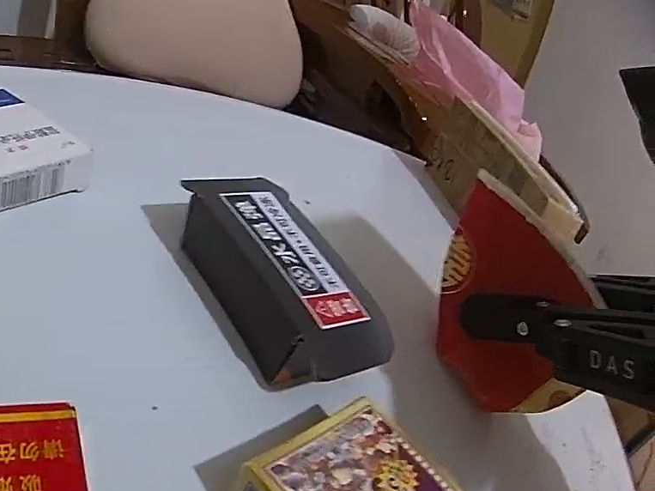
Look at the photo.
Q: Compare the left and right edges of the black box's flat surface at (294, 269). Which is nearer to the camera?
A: left
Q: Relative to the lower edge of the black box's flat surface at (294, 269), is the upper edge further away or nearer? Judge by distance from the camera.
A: further away
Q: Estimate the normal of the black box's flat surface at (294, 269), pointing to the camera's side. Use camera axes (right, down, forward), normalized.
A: [0.47, -0.74, -0.49]
